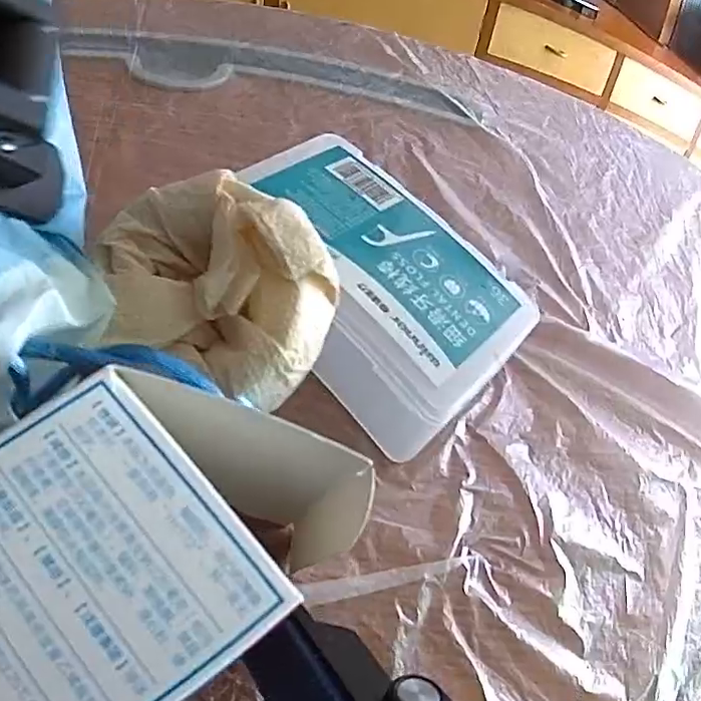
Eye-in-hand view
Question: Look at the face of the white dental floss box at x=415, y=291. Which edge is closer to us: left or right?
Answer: left

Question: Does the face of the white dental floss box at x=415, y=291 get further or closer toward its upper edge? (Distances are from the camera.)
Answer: further

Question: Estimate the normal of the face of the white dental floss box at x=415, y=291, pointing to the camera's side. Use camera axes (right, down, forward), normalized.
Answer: x=0.33, y=-0.56, z=-0.76

